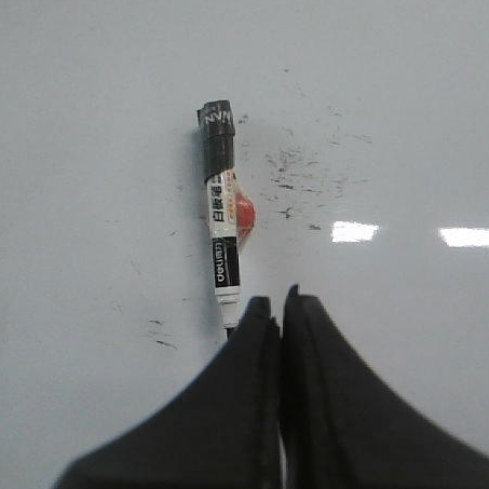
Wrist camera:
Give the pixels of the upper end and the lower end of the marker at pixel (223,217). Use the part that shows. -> (214,100) and (231,334)
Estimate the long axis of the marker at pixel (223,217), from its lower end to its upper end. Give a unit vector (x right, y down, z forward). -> x=-0.08, y=-1.00, z=0.05
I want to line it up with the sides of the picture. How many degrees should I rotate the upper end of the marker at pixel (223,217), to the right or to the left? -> Turn it 4° right.
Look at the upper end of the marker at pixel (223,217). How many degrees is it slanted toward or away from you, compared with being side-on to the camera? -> 6° away.
